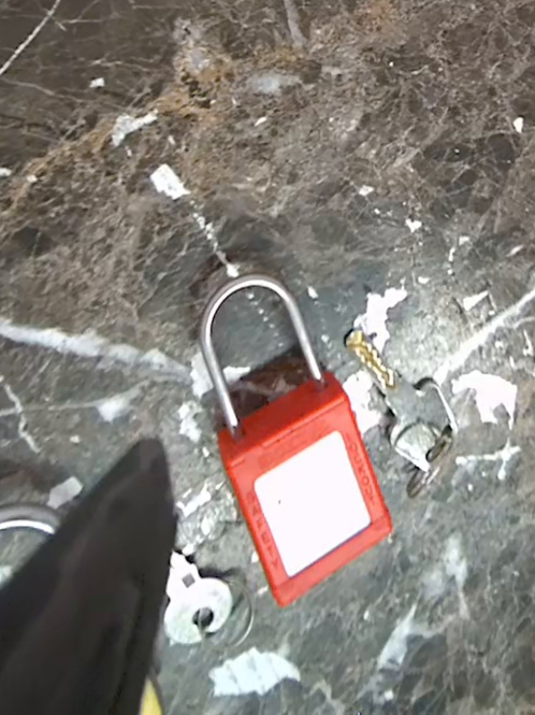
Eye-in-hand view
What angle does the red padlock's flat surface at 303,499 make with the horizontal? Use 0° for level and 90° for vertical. 1°
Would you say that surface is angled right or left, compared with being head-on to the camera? right
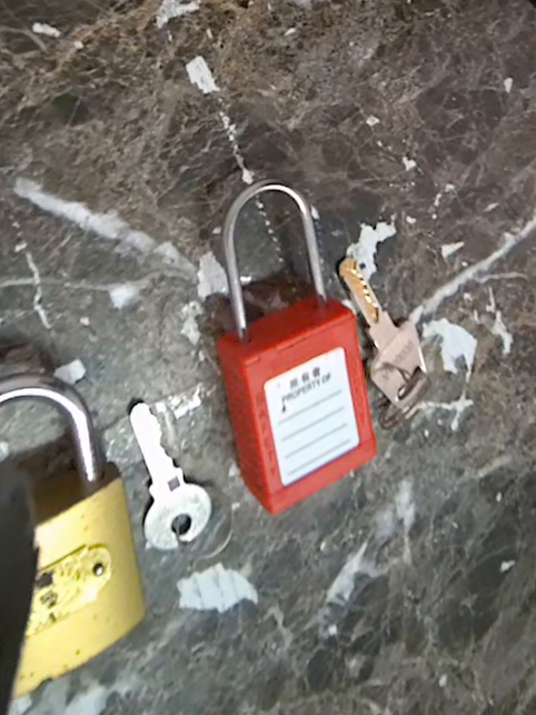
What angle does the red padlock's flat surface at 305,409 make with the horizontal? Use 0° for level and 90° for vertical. 1°
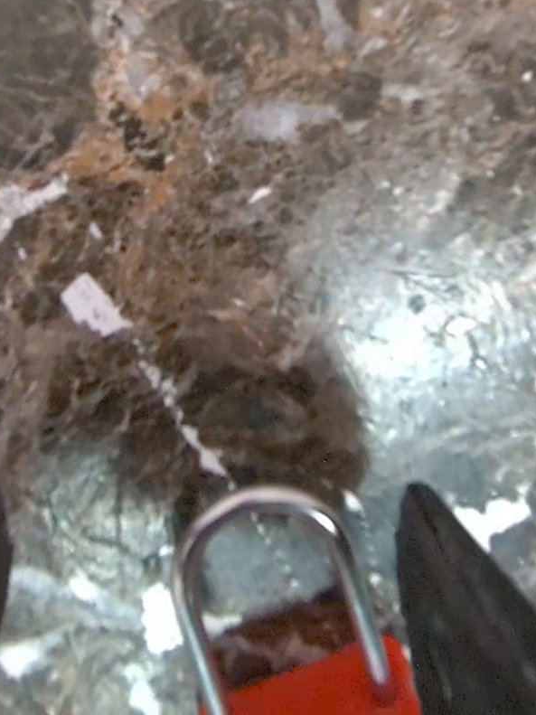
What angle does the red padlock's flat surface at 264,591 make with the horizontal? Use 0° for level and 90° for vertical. 0°
